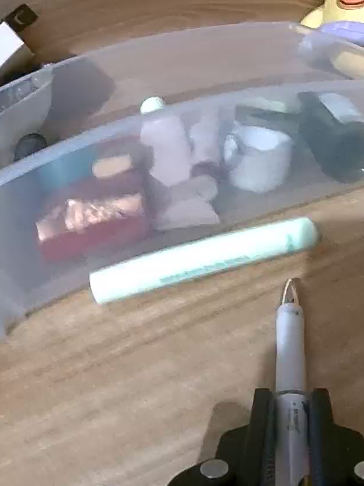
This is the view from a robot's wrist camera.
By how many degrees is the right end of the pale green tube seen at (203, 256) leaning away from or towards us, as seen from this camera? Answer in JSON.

{"direction": "away", "degrees": 8}

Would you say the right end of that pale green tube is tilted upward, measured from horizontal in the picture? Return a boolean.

True

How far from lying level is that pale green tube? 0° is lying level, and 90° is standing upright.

2°

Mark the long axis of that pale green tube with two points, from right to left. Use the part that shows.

(318, 229) and (91, 289)

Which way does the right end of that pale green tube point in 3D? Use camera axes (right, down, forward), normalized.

[0.97, -0.24, 0.07]

